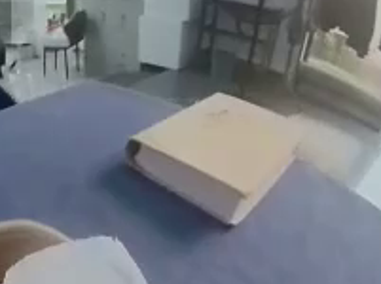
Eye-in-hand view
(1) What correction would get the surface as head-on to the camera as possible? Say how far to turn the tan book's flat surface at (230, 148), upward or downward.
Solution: Turn it 60° downward
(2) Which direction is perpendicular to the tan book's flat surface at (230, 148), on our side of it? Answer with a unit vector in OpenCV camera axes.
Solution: (0.21, -0.84, -0.50)
